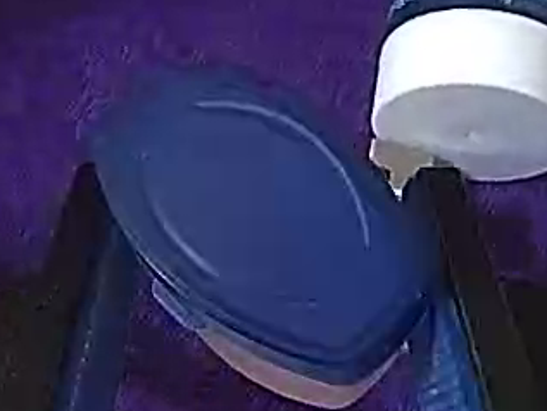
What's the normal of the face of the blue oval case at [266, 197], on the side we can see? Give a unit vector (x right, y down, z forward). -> [-0.08, -0.47, -0.88]
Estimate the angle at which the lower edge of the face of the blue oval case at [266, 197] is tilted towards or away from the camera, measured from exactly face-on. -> 28° towards
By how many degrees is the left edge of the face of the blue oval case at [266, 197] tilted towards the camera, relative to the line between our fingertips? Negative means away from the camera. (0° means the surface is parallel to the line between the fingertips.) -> -5
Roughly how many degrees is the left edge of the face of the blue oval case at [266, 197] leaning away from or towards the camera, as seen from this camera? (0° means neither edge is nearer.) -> 6° away
